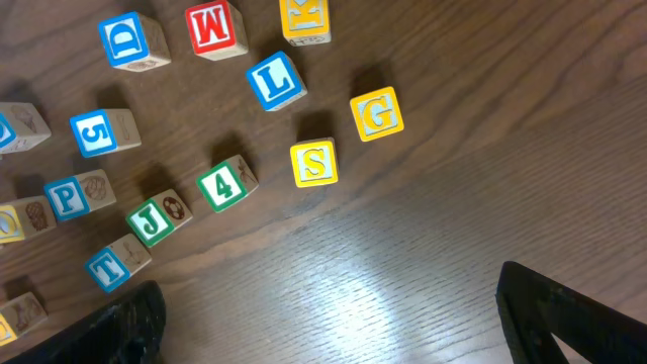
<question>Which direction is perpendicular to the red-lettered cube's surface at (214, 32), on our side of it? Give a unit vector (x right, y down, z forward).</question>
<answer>(-0.07, 0.22, -0.97)</answer>
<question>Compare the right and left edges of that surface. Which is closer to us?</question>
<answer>The right edge</answer>
